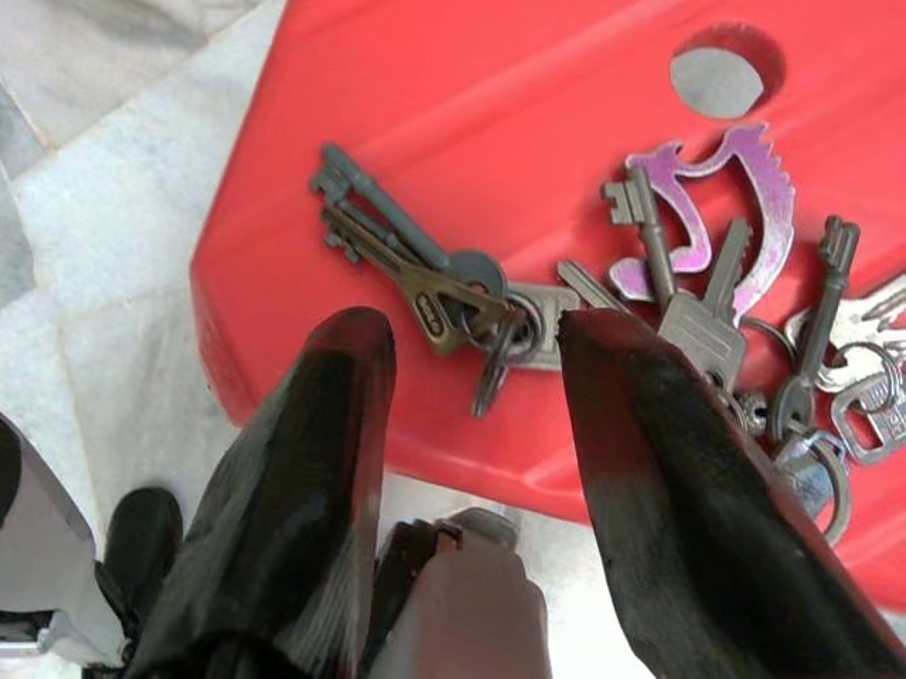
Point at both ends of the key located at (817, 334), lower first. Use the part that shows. (782, 444) and (854, 219)
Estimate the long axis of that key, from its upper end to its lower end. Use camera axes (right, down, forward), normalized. (-0.40, 0.90, -0.18)
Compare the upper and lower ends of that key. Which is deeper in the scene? The upper end.
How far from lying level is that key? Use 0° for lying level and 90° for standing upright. 1 deg.
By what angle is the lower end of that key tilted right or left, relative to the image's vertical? Left by 18 deg.
